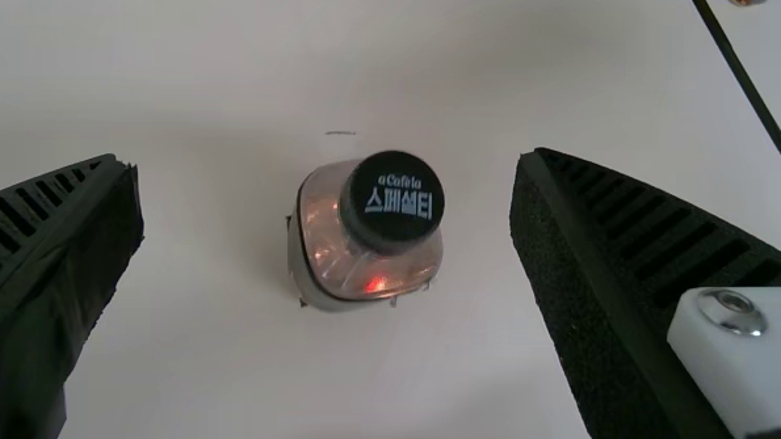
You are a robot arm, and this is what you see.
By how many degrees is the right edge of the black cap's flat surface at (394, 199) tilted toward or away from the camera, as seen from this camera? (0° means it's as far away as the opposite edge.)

17 deg away from the camera

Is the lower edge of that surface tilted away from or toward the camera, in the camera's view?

Toward the camera

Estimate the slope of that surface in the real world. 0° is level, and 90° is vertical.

2 deg

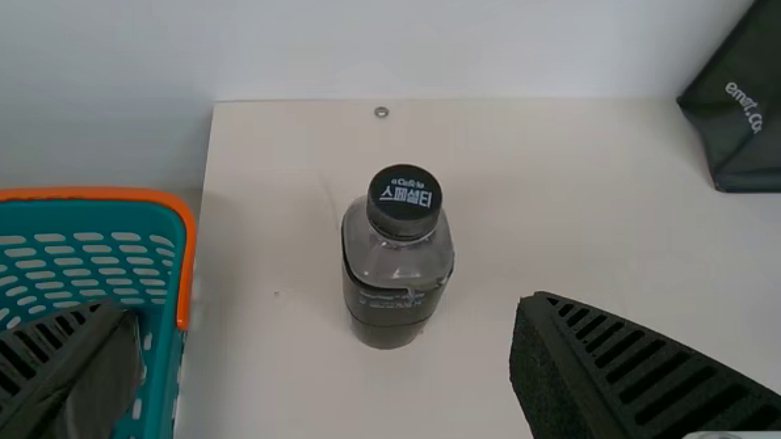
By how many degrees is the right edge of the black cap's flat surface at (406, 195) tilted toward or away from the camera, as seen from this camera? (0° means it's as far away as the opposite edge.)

7 deg away from the camera

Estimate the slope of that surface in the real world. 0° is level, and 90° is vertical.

2 deg

